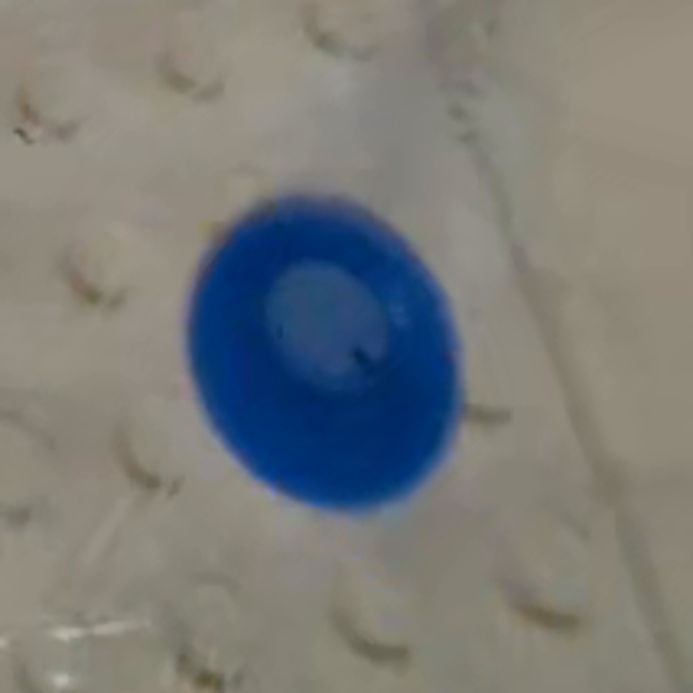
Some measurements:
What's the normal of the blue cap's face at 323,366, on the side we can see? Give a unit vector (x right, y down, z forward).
(0.08, -0.34, -0.94)
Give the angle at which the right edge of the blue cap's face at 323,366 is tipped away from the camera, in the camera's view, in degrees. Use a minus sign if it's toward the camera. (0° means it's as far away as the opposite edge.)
4
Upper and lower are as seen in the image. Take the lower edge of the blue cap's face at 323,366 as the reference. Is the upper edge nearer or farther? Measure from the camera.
Farther.
